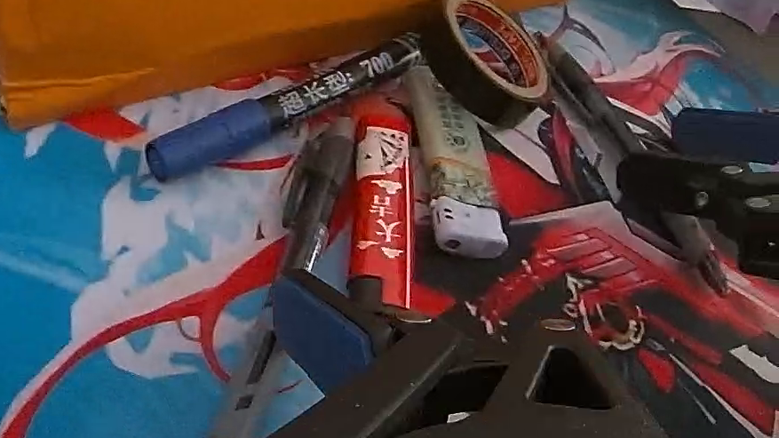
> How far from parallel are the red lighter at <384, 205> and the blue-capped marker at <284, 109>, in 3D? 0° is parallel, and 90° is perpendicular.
47°.
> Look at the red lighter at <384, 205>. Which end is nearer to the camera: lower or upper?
Lower.
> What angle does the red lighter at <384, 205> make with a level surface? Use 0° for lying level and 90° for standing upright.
0°.
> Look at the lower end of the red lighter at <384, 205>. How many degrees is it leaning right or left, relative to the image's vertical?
1° right.
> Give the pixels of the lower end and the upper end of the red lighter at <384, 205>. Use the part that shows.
<383, 310> and <380, 100>
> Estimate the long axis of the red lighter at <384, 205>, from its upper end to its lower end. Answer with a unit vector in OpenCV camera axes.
[0.02, 0.76, -0.65]
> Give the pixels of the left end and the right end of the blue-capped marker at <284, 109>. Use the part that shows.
<147, 170> and <420, 45>
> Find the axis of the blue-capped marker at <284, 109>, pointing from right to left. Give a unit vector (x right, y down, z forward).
[-0.70, 0.42, -0.59]
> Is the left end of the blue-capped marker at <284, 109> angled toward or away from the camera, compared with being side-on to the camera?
Toward.
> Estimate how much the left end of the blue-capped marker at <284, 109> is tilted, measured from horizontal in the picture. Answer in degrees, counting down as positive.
25
